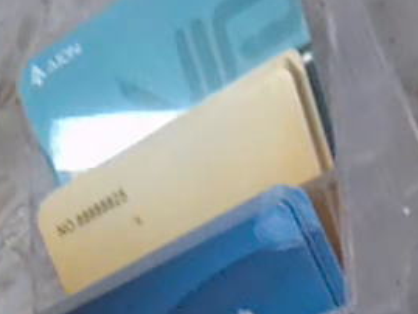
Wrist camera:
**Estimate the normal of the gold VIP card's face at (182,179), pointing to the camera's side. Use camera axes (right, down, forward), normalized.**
x=-0.53, y=-0.19, z=-0.82

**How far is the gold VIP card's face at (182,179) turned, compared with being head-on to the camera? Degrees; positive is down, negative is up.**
-12

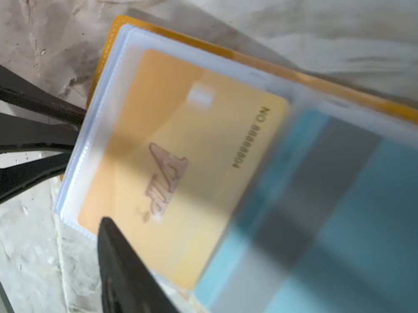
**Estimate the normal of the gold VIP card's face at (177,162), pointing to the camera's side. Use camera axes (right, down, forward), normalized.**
x=0.13, y=0.31, z=-0.94

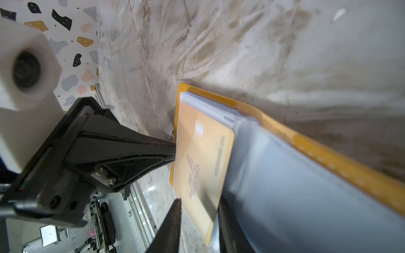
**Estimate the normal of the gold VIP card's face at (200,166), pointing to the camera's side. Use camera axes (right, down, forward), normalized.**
x=-0.78, y=0.10, z=-0.61

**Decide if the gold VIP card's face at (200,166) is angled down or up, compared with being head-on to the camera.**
down

